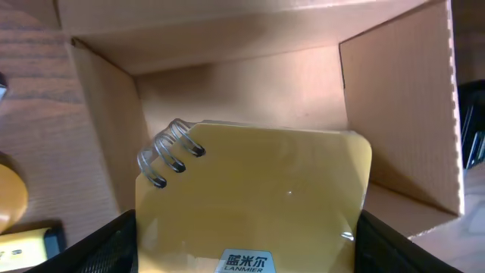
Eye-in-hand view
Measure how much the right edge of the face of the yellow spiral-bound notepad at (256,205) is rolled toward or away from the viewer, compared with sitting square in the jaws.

Away from the viewer by 1°

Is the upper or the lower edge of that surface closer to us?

The upper edge

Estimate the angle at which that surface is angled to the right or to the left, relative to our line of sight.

To the right by 4°

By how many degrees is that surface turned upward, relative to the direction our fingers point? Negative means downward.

21

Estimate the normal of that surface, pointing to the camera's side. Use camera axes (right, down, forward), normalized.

[0.01, 0.08, -1.00]

